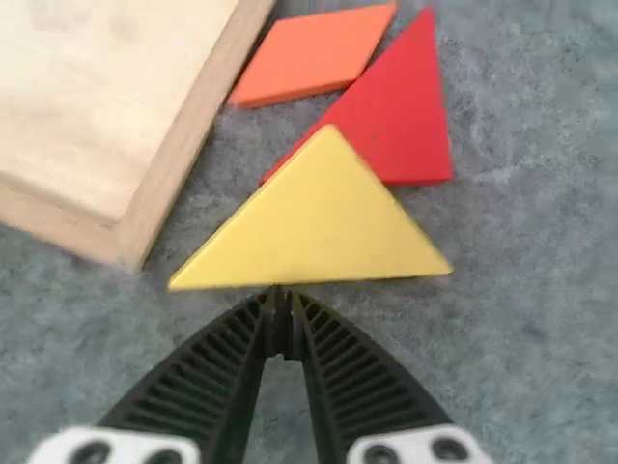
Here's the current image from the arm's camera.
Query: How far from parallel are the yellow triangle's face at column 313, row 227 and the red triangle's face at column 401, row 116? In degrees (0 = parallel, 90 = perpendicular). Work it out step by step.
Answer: Normal (right, down, forward): (0.19, 0.10, -0.98)
Other normal: (0.21, -0.13, -0.97)
Result: 13 degrees
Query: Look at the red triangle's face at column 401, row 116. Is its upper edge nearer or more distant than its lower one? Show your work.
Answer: Normal (right, down, forward): (0.21, -0.13, -0.97)
Result: more distant
